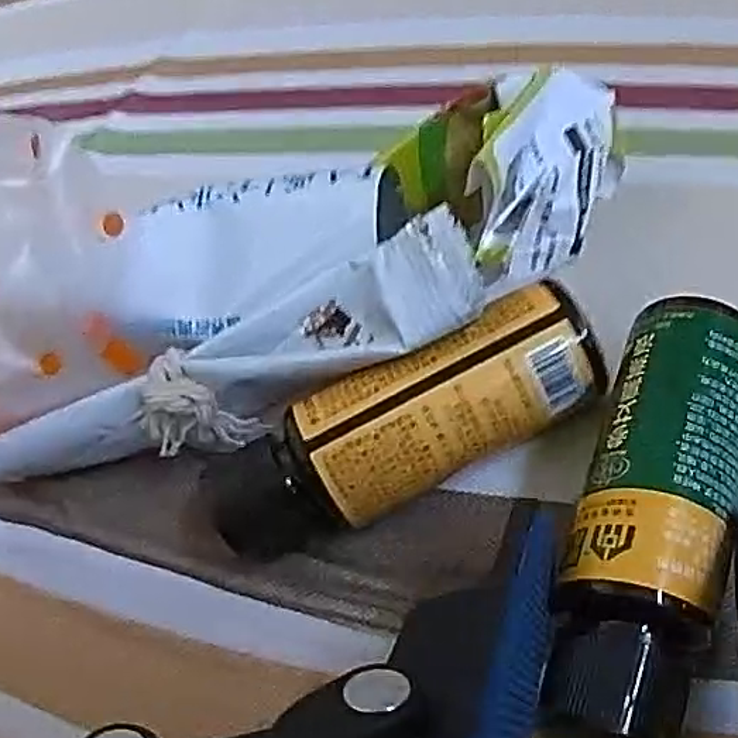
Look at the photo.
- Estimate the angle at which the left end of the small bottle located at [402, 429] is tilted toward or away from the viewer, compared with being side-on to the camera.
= away by 5 degrees
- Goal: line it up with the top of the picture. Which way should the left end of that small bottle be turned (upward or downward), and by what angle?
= turn it up by 28 degrees
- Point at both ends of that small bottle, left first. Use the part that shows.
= [216, 529] and [589, 328]
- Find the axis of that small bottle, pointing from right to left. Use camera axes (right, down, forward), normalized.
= (-0.88, 0.47, 0.08)
